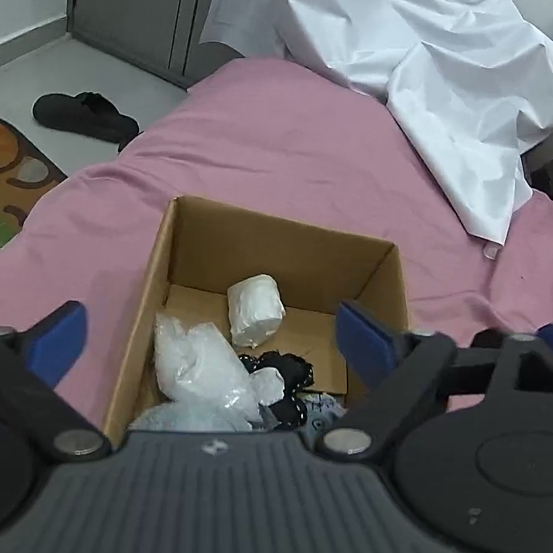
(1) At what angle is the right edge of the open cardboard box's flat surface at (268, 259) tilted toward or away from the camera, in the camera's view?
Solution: toward the camera by 6 degrees
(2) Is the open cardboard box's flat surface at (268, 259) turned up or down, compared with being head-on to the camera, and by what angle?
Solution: down by 48 degrees
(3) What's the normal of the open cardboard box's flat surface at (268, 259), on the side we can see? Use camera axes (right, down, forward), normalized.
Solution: [-0.06, 0.77, -0.64]
